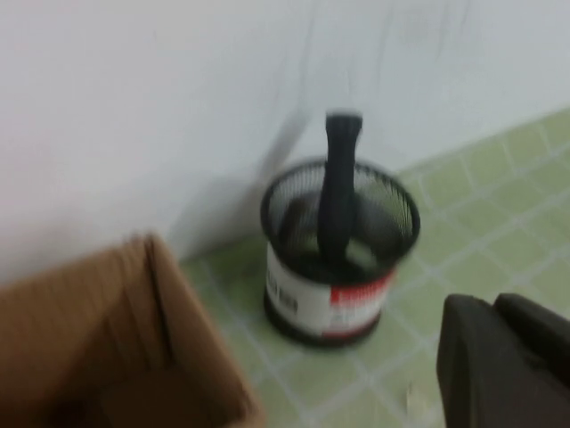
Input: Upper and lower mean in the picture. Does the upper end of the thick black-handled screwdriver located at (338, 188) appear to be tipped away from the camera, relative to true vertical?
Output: yes
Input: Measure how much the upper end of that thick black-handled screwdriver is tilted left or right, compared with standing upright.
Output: left by 4 deg
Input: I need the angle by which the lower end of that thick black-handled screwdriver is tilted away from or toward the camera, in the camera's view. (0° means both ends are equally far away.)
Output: away by 13 deg
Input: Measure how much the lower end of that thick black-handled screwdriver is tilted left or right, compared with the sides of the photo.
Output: left by 5 deg
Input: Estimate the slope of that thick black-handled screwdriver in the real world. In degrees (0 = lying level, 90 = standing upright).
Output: 56 deg
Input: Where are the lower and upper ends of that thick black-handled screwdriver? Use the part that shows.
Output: (332, 261) and (344, 113)
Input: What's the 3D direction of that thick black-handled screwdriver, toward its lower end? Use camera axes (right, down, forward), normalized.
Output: x=-0.05, y=0.96, z=0.27
